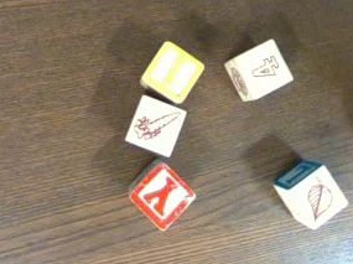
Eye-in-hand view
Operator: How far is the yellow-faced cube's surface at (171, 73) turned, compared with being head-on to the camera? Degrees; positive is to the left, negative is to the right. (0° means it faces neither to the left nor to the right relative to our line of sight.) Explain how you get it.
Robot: Normal (right, down, forward): [0.13, 0.05, -0.99]
Result: -7
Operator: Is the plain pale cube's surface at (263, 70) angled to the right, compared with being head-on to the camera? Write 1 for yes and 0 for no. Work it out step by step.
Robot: Normal (right, down, forward): [0.10, 0.05, -0.99]
Result: 1
